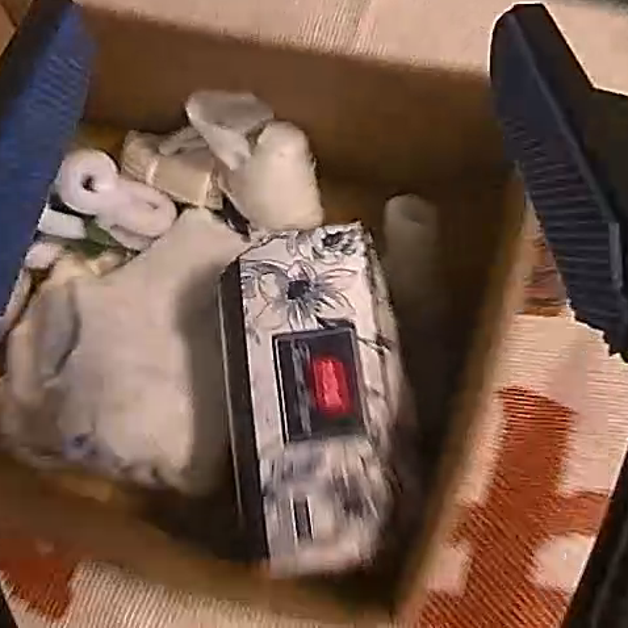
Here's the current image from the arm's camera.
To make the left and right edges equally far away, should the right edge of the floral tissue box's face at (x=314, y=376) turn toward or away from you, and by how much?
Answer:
Turn it away from me by 7°
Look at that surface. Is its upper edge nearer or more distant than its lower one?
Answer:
More distant
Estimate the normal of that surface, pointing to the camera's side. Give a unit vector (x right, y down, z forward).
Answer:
x=-0.13, y=-0.22, z=-0.97
